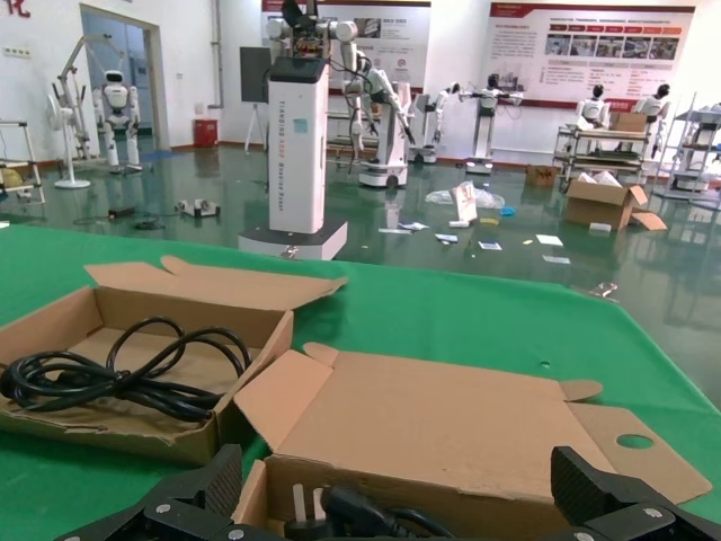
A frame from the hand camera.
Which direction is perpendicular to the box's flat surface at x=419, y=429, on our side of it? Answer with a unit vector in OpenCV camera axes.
x=0.10, y=-0.98, z=-0.15
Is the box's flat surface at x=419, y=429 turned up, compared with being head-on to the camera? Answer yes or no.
Yes.
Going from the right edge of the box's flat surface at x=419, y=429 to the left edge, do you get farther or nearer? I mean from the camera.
Nearer.
